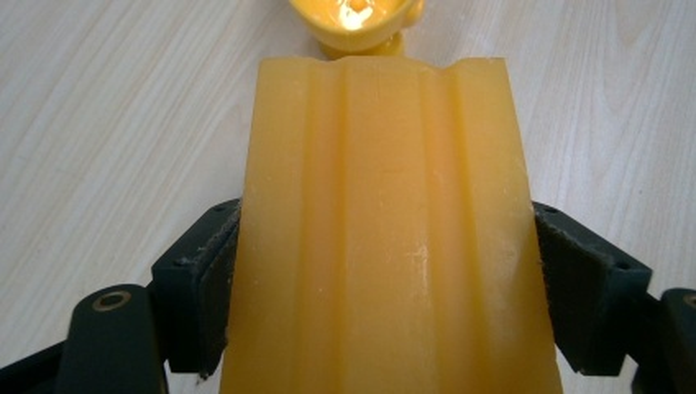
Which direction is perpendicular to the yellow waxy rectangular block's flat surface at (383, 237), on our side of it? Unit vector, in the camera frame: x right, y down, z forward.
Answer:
x=-0.02, y=-0.31, z=-0.95
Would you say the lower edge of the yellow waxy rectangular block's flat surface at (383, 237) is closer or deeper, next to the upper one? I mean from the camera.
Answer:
closer
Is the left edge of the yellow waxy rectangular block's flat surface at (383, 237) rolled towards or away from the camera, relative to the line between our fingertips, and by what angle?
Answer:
1 degree away
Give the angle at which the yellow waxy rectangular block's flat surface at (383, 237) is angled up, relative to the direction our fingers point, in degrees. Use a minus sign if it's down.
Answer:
35
